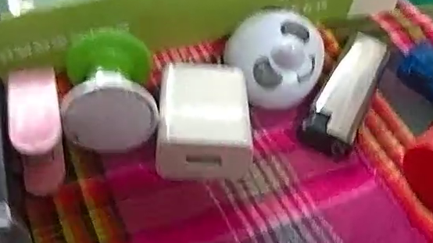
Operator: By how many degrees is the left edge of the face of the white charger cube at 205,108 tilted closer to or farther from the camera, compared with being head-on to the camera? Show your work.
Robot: Normal (right, down, forward): (0.12, -0.69, -0.71)
Result: Closer to the camera by 9 degrees.
